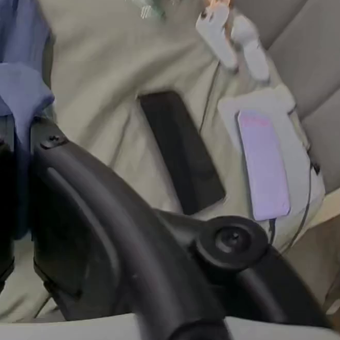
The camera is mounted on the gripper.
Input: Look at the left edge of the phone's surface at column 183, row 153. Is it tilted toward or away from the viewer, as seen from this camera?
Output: toward the viewer
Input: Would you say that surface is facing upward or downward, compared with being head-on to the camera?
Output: upward
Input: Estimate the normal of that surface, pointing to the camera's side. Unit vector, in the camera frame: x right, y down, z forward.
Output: x=0.58, y=-0.31, z=-0.76
